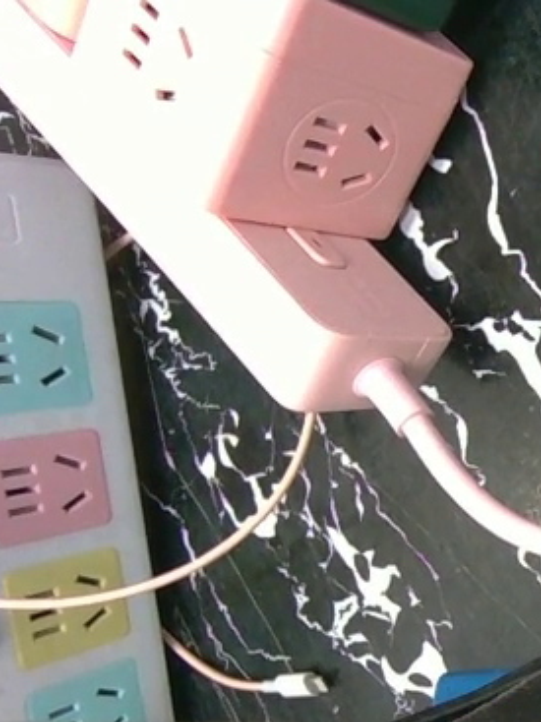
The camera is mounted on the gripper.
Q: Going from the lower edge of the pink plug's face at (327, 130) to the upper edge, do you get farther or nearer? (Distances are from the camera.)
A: Nearer.
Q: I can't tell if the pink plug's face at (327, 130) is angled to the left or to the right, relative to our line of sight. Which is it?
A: Right.
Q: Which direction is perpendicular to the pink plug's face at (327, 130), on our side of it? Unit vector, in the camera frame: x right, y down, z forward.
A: [0.46, 0.59, -0.67]
